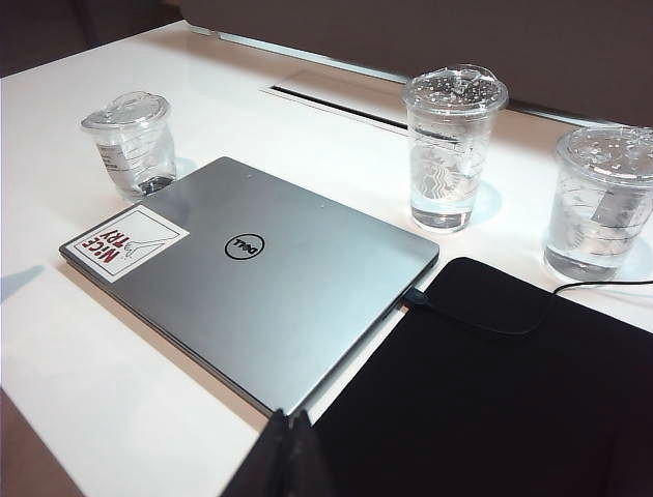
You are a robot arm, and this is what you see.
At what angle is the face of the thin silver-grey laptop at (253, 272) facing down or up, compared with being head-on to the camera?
Up by 47 degrees.
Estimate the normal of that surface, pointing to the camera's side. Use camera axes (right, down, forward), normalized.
[-0.07, -0.75, -0.65]
